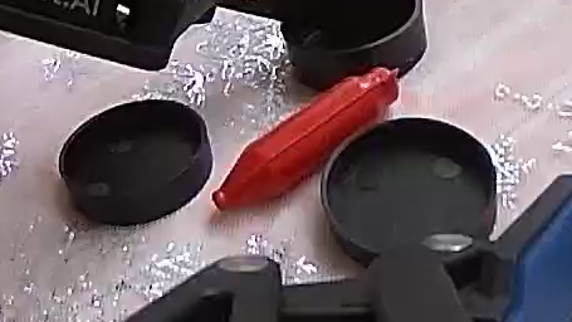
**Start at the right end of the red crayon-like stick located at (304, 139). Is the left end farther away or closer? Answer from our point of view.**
closer

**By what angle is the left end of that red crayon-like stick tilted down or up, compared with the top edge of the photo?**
37° down

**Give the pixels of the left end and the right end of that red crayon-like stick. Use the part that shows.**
(217, 207) and (394, 72)

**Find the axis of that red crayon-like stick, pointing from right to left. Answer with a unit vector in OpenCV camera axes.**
[-0.78, 0.58, -0.24]

